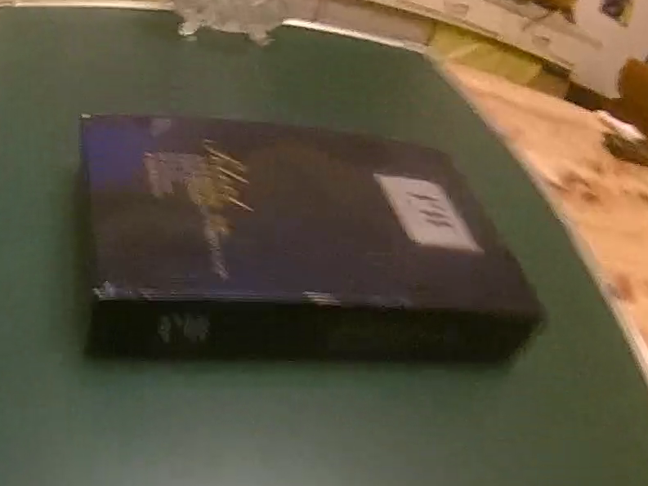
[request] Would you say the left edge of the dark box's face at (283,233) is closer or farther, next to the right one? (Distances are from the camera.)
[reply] closer
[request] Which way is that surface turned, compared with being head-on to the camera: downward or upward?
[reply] upward
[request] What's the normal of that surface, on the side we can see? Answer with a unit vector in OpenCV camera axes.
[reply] (0.32, -0.73, -0.61)
